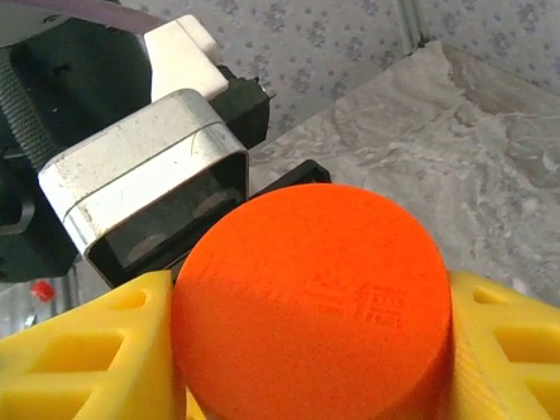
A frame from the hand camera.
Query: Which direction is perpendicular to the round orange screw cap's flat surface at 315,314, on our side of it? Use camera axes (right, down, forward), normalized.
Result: (-0.10, -0.59, -0.80)
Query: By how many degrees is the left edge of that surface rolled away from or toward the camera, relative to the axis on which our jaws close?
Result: away from the camera by 3 deg
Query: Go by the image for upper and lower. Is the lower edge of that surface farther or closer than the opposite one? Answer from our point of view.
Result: closer
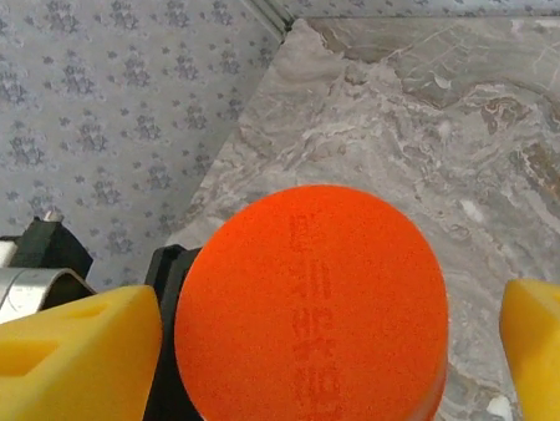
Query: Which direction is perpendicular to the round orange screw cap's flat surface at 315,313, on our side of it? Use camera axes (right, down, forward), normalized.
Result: (-0.16, -0.50, -0.85)
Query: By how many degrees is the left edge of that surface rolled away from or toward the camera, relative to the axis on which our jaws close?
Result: away from the camera by 4 deg
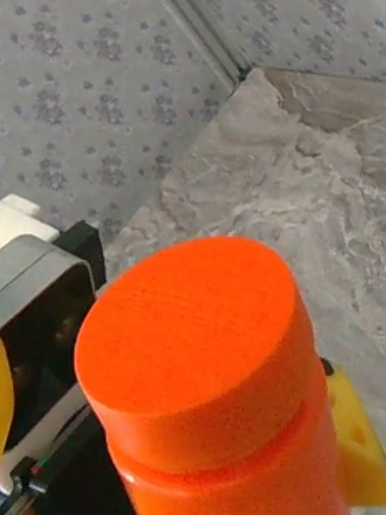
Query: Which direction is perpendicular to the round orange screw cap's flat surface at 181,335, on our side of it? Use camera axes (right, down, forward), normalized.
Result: (-0.30, -0.73, -0.61)
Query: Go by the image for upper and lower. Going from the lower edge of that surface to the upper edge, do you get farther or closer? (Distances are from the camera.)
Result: farther
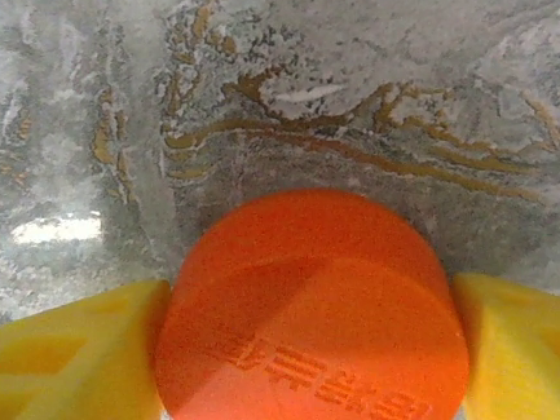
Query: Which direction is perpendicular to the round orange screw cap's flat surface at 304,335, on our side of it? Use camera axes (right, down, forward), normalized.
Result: (-0.03, 0.52, -0.85)
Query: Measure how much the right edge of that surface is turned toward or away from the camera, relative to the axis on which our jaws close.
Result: away from the camera by 1 deg
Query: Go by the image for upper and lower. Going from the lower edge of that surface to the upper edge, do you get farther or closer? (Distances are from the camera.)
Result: closer
